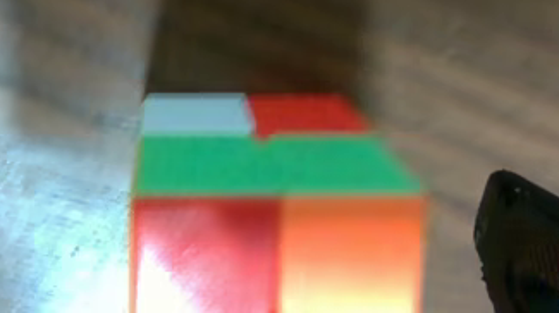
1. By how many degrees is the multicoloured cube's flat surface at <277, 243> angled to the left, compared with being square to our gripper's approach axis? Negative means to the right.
-4
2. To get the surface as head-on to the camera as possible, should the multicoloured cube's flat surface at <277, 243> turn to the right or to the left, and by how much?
turn it left by 12 deg
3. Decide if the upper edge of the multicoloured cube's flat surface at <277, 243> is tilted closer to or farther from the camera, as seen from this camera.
closer
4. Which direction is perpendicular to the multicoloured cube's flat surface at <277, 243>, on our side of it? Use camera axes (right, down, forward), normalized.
x=0.19, y=0.40, z=-0.90
